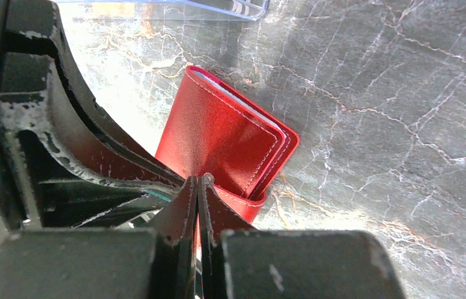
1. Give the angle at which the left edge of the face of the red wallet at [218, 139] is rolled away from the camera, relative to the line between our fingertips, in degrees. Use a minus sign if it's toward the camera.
35
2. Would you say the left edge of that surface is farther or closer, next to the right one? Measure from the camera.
farther
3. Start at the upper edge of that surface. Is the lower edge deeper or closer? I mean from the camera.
deeper
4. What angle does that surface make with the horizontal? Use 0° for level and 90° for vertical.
3°
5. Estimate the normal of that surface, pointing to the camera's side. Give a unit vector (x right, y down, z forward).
[-0.48, 0.19, -0.85]
